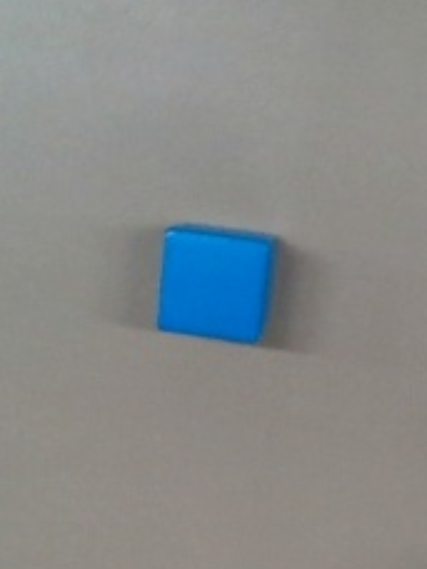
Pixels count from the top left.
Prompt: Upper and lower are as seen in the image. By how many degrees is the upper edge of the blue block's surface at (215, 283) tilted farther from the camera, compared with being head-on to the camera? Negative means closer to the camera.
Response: -7

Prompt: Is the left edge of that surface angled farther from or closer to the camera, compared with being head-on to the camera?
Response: Farther.

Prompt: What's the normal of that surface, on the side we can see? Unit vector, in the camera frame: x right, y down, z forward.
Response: [-0.14, 0.11, -0.98]

